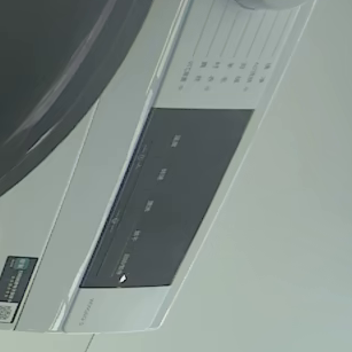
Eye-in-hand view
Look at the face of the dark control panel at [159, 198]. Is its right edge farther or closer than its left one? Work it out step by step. Normal (right, down, forward): x=0.56, y=0.38, z=-0.74
Result: Farther
